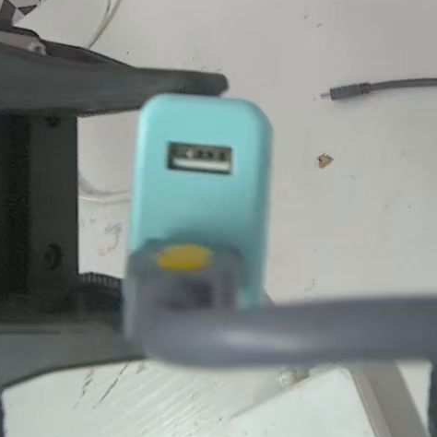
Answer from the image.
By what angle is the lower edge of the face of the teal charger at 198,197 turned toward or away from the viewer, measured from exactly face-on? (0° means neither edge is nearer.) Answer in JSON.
{"direction": "away", "degrees": 7}
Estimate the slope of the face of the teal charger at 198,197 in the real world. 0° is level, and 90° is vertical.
40°
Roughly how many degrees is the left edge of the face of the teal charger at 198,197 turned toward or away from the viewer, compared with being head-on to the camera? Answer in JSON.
{"direction": "toward", "degrees": 3}
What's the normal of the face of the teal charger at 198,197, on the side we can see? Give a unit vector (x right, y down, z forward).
(0.08, 0.15, -0.99)
